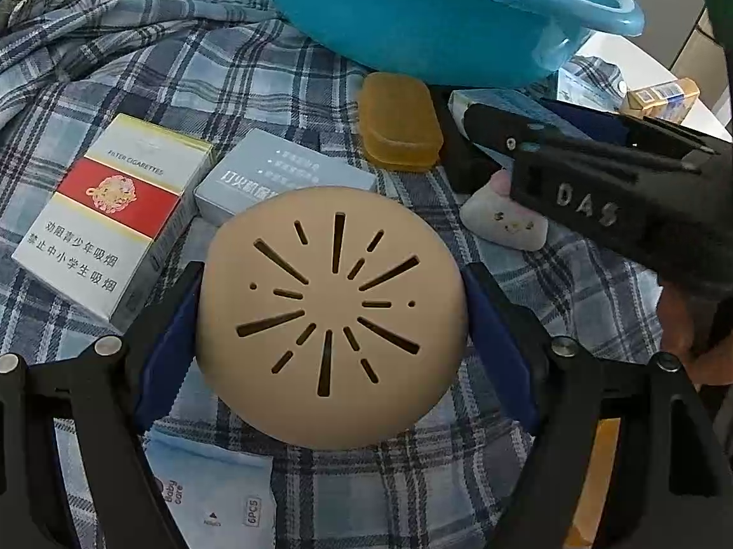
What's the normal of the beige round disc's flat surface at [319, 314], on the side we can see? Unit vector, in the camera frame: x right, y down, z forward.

[0.12, -0.39, -0.92]

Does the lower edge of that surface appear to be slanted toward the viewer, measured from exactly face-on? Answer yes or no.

yes

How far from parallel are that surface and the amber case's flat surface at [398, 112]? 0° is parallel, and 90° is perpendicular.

6 degrees

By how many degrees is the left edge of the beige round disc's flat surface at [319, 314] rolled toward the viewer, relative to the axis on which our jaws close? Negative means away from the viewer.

2

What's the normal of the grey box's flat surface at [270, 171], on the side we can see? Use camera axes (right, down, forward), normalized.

[0.17, -0.46, -0.87]

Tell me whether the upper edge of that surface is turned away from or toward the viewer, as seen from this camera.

away

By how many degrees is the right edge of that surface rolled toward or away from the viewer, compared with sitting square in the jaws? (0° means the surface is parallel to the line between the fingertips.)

5 degrees away

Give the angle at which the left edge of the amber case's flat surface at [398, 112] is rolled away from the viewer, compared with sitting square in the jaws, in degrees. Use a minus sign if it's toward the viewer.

-8

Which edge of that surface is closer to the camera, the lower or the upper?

lower

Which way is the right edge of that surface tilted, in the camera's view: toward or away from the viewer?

away

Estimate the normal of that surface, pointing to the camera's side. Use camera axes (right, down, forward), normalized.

[0.22, -0.36, -0.91]

